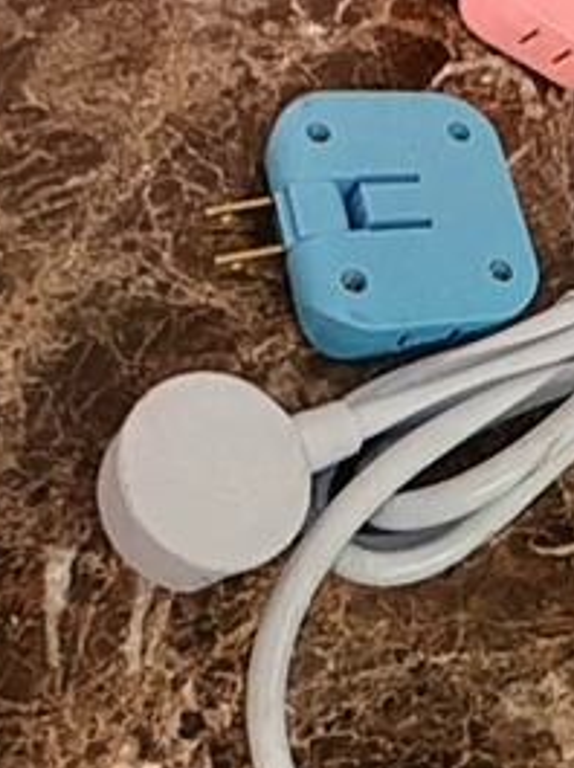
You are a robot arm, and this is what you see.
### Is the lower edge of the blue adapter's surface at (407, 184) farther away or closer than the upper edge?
Closer.

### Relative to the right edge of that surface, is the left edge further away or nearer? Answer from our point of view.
Nearer.

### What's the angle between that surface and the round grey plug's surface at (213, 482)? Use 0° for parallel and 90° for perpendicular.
12 degrees.

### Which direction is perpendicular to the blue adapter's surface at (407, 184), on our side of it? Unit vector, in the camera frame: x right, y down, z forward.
(0.21, -0.41, -0.89)

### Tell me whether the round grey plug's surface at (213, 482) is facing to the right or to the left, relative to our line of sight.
Right.

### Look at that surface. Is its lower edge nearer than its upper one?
Yes.

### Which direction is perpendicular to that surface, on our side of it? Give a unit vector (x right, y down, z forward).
(0.41, -0.40, -0.82)

